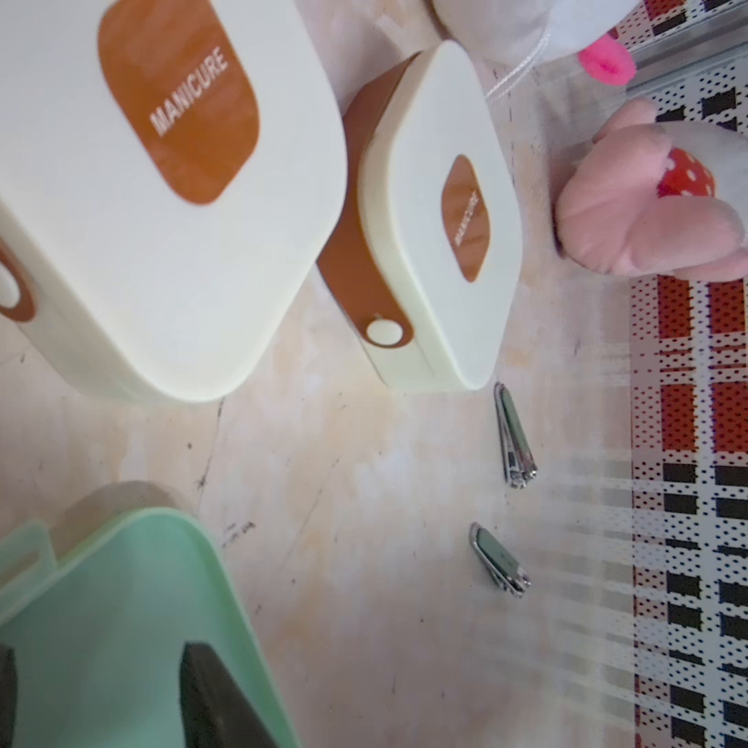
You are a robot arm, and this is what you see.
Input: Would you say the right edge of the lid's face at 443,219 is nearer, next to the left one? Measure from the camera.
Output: no
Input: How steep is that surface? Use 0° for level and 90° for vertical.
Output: 0 deg
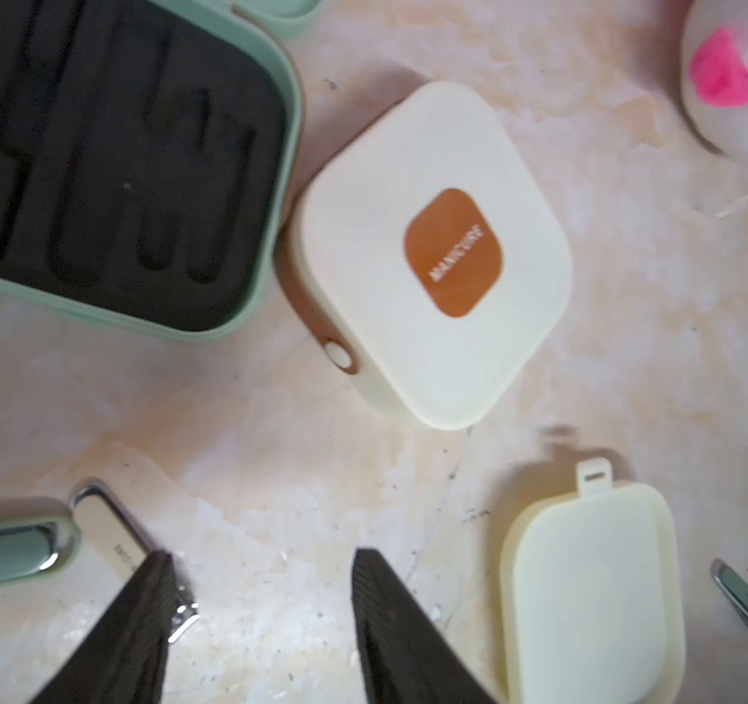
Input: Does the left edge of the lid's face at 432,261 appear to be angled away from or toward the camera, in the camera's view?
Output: toward
